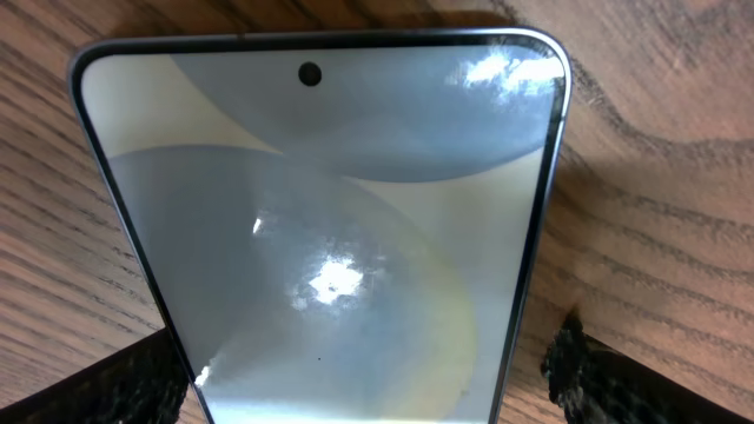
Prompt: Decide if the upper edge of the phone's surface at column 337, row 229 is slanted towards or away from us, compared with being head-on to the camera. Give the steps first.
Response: Normal (right, down, forward): [-0.02, 0.47, -0.88]
Result: towards us

